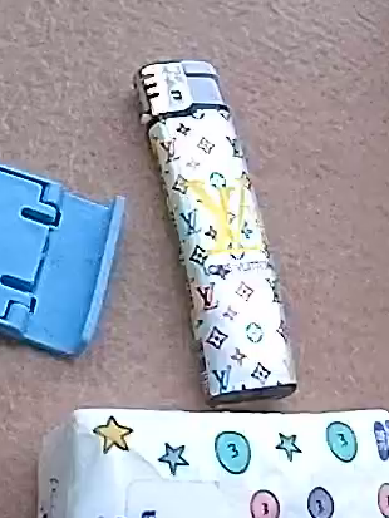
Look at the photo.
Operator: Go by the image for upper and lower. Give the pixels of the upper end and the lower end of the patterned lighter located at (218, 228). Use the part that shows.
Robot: (167, 58) and (252, 403)
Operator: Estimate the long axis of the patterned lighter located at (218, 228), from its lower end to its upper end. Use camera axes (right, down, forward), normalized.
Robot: (-0.21, -0.91, 0.34)
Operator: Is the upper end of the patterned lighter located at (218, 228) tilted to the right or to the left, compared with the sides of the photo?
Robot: Left
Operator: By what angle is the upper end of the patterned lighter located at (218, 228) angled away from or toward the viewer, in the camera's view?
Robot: Away by 23 degrees
